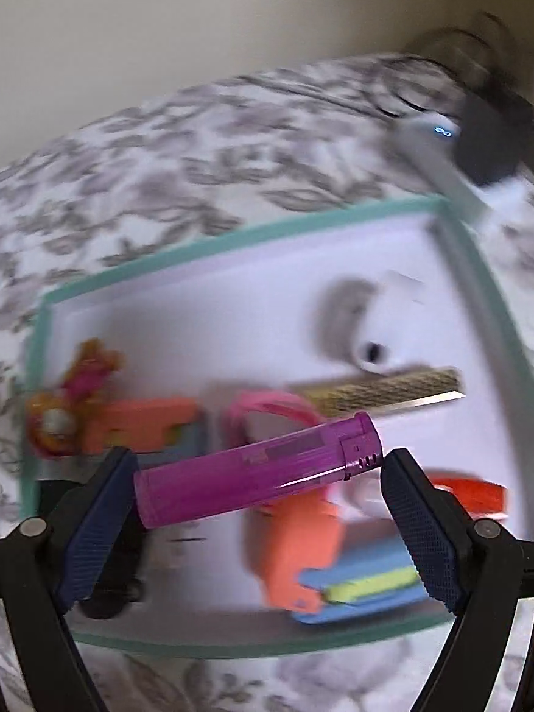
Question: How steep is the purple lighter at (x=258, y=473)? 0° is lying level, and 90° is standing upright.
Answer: 12°

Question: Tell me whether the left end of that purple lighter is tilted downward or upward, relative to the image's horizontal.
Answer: down

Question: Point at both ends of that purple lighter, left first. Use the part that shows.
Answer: (x=135, y=502) and (x=378, y=435)

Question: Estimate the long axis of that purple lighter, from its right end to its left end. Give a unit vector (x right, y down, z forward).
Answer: x=-0.96, y=0.25, z=-0.15

